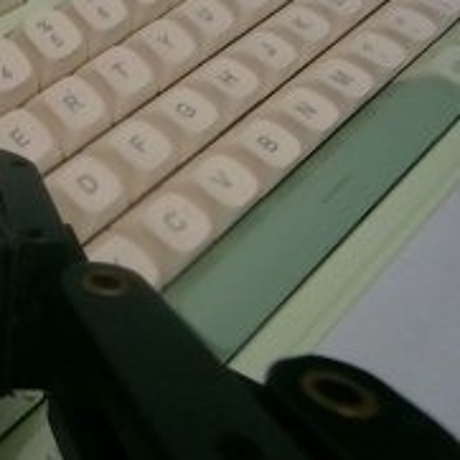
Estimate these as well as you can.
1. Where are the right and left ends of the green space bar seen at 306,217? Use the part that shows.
449,80 and 189,330
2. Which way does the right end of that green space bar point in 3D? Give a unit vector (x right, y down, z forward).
(0.53, -0.54, 0.65)
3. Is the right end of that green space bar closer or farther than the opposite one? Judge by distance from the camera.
farther
